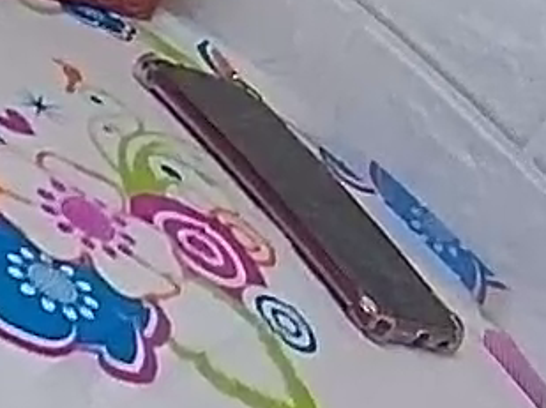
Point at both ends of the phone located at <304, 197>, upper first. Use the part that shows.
<153, 45> and <441, 361>
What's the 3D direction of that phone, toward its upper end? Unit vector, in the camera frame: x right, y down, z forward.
(-0.61, -0.63, 0.47)
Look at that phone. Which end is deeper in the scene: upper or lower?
upper
